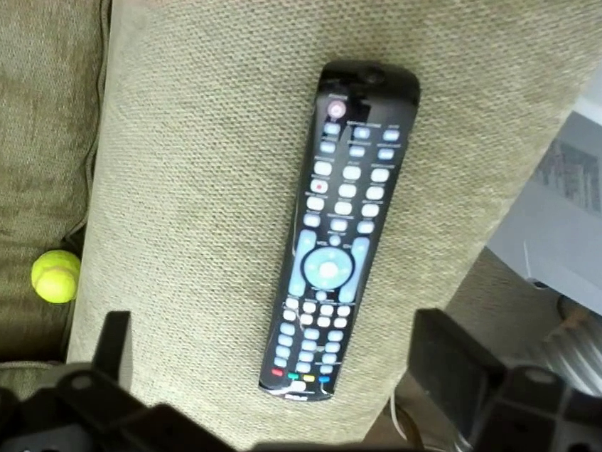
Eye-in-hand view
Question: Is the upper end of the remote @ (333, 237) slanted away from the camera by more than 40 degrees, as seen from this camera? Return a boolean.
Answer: False

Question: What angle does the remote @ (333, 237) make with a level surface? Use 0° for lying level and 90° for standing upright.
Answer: 0 degrees.

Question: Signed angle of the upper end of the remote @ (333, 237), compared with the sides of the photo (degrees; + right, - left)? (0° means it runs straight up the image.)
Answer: 14

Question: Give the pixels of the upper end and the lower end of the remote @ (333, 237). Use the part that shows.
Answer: (379, 63) and (292, 400)

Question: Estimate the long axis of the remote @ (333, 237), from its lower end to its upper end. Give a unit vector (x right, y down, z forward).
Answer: x=0.19, y=-0.90, z=-0.38

